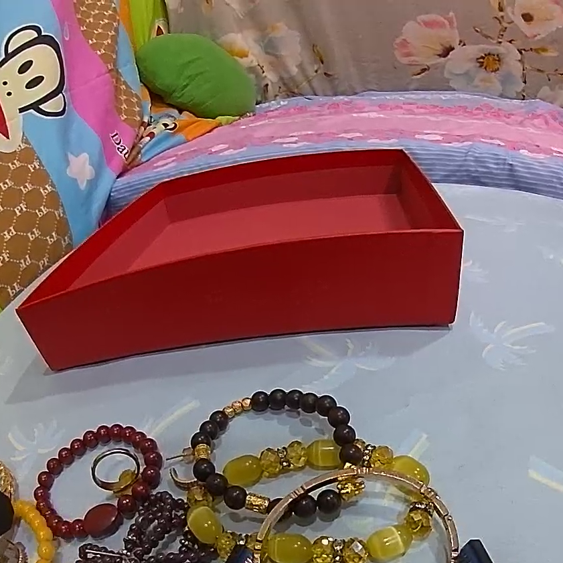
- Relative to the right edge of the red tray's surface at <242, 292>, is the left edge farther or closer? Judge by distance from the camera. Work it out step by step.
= Normal (right, down, forward): (-0.12, 0.50, -0.86)
Result: Farther.
